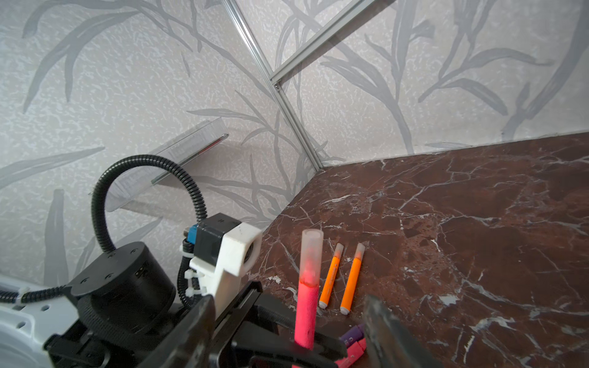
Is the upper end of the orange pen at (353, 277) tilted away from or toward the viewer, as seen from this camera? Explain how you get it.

Ends: upper (361, 243); lower (343, 314)
Axis, lower to upper (right, down, forward): (0.43, -0.58, 0.70)
Result: away

